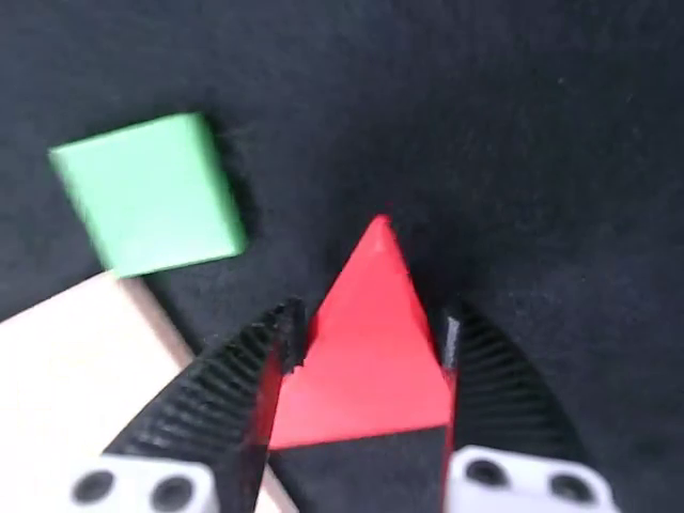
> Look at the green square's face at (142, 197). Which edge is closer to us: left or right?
right
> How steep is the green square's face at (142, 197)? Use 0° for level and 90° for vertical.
1°
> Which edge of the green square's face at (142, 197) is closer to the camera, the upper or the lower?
upper
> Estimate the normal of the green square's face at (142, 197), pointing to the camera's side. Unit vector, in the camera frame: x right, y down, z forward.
(-0.09, 0.41, -0.91)
